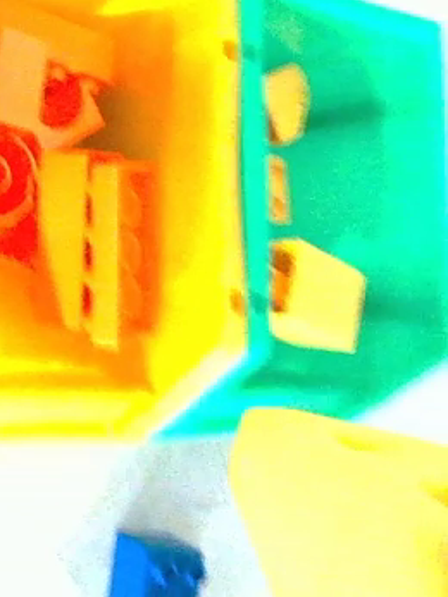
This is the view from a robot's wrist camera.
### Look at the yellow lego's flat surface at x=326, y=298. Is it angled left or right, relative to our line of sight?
right

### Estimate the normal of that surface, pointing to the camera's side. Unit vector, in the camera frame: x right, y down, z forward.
x=0.76, y=0.00, z=-0.65

